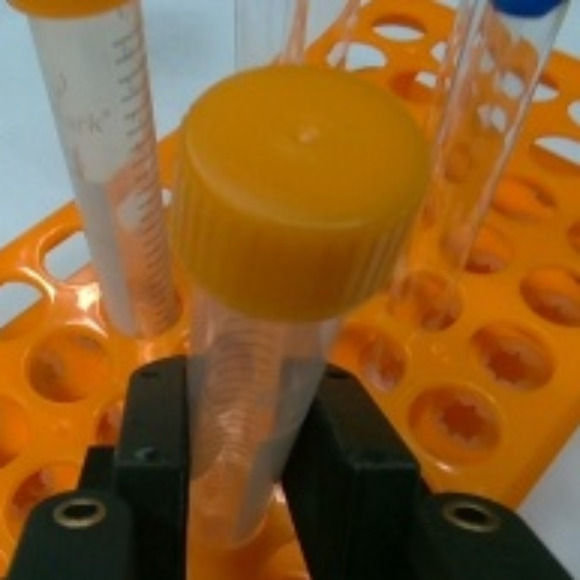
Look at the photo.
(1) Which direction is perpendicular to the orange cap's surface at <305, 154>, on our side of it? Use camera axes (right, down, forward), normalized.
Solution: (0.17, -0.61, -0.77)
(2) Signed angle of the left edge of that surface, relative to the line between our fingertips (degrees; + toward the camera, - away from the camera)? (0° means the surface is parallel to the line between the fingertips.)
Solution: 1
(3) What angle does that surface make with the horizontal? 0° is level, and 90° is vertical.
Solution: 3 degrees
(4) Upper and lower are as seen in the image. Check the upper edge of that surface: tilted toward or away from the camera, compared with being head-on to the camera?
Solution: away from the camera
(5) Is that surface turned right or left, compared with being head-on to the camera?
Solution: right
